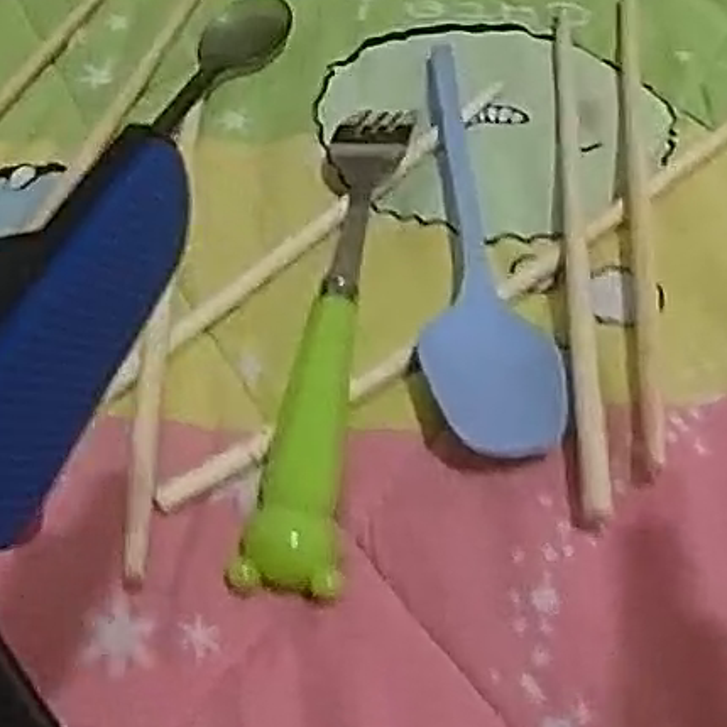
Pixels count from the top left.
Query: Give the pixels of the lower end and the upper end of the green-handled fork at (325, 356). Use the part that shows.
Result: (281, 603) and (378, 107)
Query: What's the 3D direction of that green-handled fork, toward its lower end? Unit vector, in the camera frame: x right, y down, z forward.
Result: [-0.12, 0.72, -0.68]
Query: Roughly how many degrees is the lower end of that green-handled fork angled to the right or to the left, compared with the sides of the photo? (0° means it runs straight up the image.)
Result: to the left by 11°
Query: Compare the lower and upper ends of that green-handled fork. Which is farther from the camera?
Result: the upper end
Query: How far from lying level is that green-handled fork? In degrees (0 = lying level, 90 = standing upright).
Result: 3°
